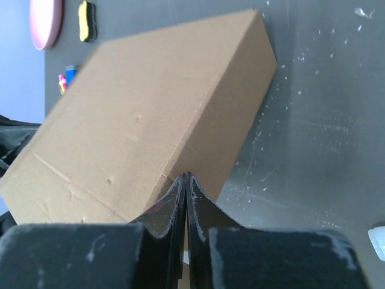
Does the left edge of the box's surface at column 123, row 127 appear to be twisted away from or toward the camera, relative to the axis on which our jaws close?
Away from the camera.
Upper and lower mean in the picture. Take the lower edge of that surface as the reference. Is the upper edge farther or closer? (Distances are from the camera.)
Farther.
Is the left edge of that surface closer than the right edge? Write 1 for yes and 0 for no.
0
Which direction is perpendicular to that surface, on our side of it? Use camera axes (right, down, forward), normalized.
(-0.51, -0.48, -0.71)
